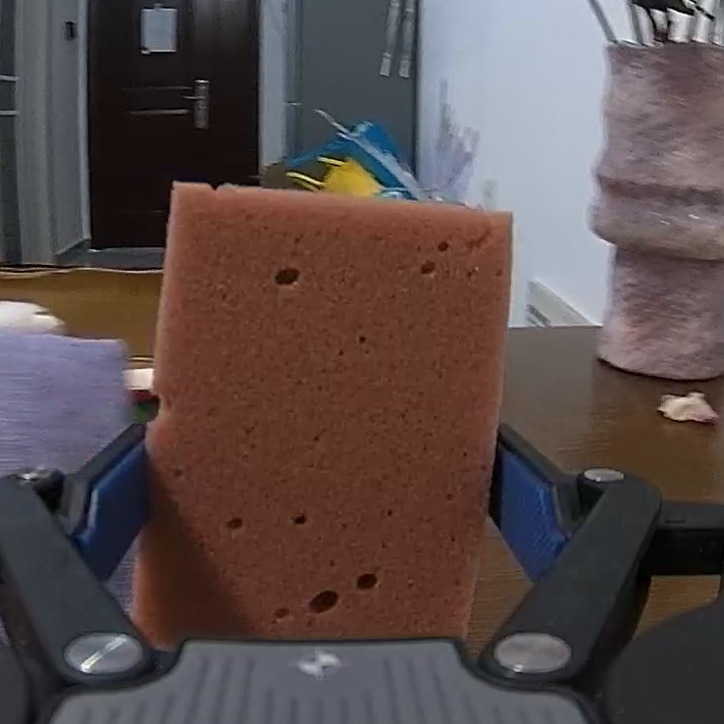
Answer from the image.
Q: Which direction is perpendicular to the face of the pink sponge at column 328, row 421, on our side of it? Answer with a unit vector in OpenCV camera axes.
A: [0.01, 0.00, -1.00]
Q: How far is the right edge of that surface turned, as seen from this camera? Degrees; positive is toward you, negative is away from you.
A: 2
